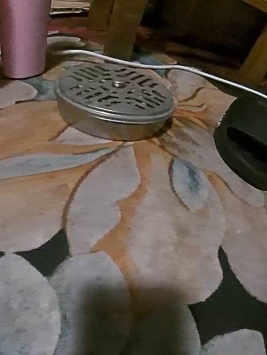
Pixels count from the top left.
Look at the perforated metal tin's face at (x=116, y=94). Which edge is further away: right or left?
Right

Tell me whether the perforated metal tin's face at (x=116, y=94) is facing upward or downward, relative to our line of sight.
Up

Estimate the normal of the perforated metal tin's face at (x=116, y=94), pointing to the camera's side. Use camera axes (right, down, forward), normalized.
(0.24, -0.67, -0.70)

